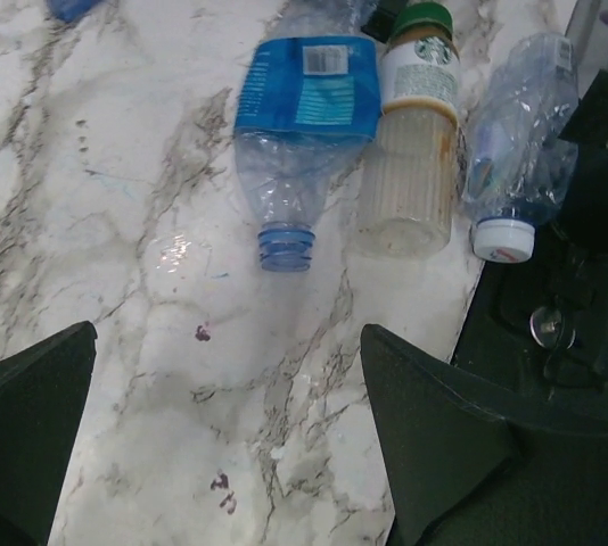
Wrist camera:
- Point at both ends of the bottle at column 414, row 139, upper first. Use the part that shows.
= column 427, row 2 and column 403, row 257
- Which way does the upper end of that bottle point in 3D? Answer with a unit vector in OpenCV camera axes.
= x=0.15, y=-0.95, z=0.29
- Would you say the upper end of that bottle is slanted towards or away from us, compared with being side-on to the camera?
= Away
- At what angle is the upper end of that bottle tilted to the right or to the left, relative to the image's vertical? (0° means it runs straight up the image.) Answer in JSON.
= {"direction": "right", "degrees": 6}
